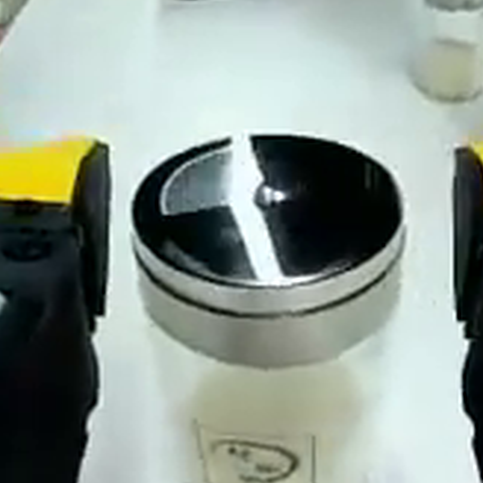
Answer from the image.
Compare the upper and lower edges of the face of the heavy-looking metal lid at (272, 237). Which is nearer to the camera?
The lower edge
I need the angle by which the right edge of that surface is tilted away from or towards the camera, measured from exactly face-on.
8° towards the camera
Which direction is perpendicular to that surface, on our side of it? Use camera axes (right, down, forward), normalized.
x=-0.12, y=-0.69, z=-0.71
